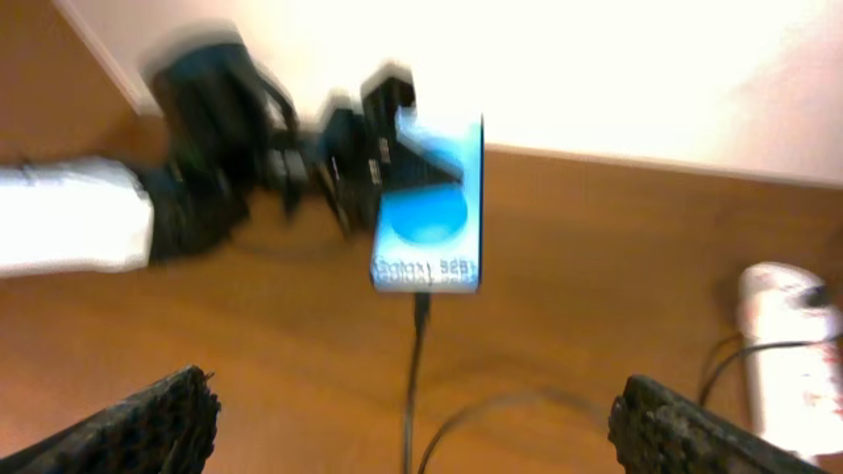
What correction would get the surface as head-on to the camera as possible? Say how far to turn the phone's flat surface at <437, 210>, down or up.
Turn it 35 deg down.
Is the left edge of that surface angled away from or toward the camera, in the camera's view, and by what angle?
5 deg away from the camera.
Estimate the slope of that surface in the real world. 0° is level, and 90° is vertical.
8 deg.
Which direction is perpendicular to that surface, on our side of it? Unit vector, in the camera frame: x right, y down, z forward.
x=-0.11, y=-0.52, z=-0.85
